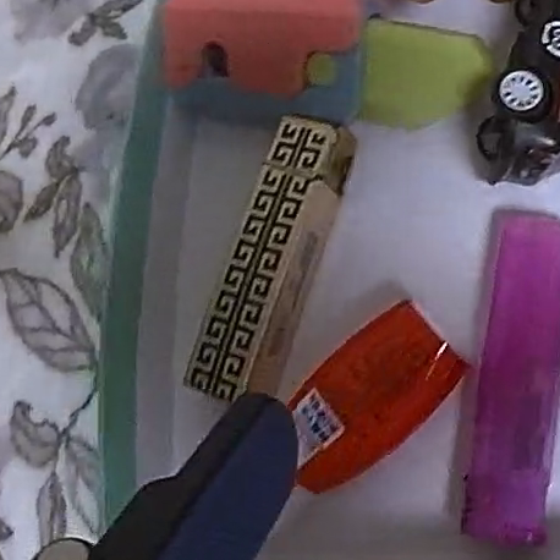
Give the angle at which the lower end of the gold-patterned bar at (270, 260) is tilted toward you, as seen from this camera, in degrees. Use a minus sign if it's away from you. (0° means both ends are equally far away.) 7
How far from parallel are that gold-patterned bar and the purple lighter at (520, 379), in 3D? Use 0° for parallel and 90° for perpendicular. 8 degrees
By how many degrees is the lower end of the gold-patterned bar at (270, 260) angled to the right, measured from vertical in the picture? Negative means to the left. -19
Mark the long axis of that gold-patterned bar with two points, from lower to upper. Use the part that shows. (224, 403) and (324, 118)
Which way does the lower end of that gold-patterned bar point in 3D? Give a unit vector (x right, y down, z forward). x=-0.34, y=0.94, z=-0.10
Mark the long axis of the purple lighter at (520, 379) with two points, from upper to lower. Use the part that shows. (543, 214) and (499, 544)
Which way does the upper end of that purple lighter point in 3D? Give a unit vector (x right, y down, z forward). x=0.23, y=-0.95, z=0.20
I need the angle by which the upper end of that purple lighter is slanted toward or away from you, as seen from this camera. away from me by 8 degrees
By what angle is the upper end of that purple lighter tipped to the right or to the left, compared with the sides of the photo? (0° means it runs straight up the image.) to the right by 7 degrees
